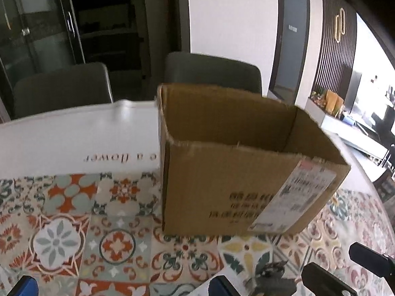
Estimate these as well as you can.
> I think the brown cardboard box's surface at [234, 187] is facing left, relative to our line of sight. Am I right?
nope
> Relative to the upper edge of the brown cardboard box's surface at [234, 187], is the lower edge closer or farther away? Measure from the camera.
farther away
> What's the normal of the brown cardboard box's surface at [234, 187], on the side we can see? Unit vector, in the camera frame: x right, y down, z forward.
[0.16, 0.61, -0.78]
